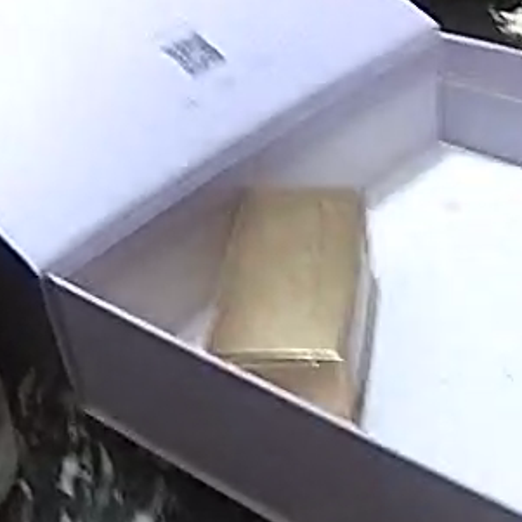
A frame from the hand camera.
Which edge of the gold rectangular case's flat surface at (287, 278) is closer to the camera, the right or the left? the right edge
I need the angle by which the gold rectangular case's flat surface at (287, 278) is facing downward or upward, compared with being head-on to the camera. 54 deg upward
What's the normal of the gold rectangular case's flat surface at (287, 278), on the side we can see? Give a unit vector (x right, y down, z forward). [-0.13, -0.81, -0.57]
